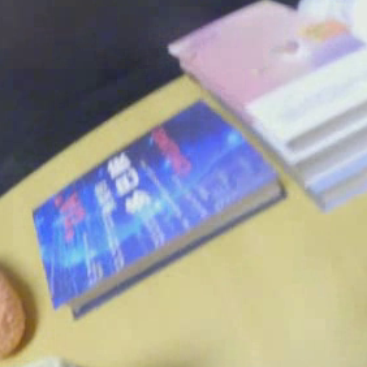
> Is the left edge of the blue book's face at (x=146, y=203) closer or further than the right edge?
Further.
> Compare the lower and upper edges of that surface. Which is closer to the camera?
Lower.
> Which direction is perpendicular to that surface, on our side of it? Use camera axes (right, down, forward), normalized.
(-0.41, -0.58, -0.71)
